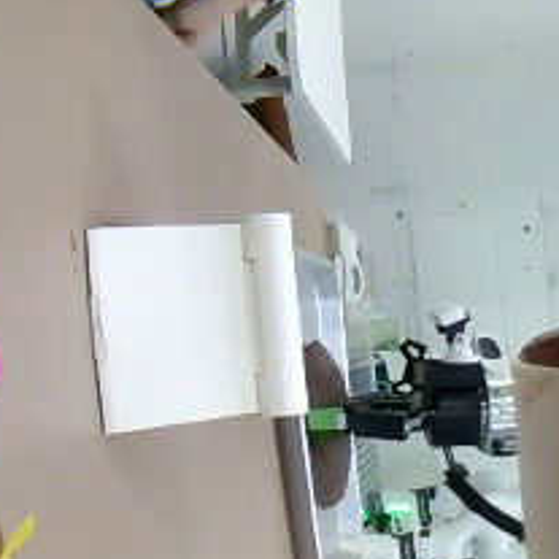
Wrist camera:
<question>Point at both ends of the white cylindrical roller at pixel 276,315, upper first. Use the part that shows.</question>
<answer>266,213 and 287,416</answer>
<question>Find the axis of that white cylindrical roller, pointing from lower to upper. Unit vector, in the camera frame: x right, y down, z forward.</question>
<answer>[-0.10, -0.99, 0.08]</answer>
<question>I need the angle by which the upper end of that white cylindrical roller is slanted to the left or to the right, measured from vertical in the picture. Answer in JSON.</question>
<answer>{"direction": "left", "degrees": 6}</answer>
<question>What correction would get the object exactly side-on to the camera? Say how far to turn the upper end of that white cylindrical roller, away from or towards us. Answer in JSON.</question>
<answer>{"turn": "towards", "degrees": 3}</answer>
